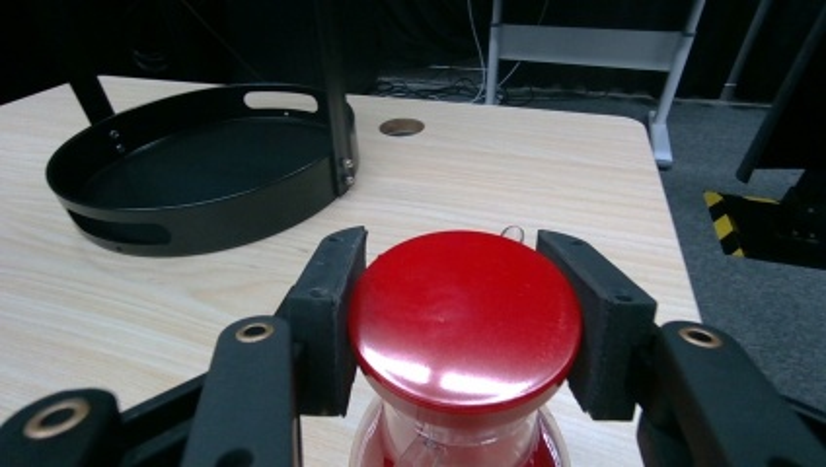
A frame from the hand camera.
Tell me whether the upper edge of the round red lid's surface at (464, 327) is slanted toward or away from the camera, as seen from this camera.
away

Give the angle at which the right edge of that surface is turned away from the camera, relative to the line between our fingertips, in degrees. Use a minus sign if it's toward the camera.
-1

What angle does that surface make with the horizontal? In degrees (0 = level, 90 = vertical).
2°

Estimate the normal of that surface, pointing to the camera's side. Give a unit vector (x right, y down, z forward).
[0.00, -0.78, -0.62]

